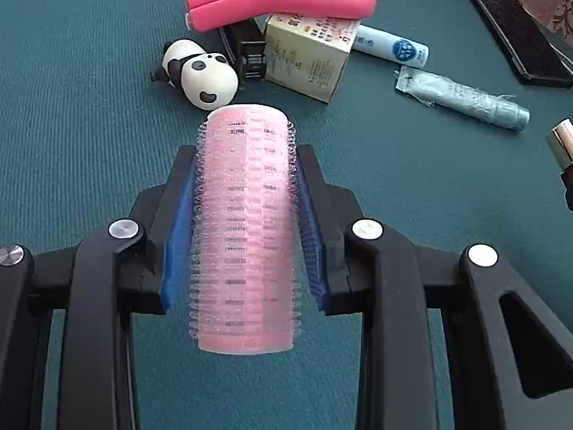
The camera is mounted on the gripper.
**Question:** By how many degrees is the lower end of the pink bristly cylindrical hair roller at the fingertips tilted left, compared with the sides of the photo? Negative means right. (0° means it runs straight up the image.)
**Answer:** 3

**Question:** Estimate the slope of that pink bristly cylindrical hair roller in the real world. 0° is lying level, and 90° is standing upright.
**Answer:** 12°

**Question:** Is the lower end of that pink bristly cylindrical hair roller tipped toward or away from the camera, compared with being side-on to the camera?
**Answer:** toward the camera

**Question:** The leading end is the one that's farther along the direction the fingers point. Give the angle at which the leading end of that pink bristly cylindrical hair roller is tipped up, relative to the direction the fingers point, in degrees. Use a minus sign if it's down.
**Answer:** 39

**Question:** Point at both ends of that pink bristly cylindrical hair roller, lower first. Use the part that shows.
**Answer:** x=239, y=355 and x=254, y=104

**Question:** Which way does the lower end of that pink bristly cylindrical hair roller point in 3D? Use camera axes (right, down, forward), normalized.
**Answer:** x=-0.02, y=0.98, z=-0.21

